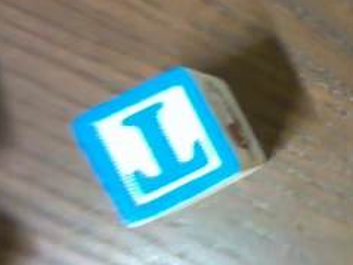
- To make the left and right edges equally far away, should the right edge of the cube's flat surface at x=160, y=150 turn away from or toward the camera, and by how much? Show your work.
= Normal (right, down, forward): x=-0.37, y=-0.01, z=-0.93
Result: Turn it 23 deg away from the camera
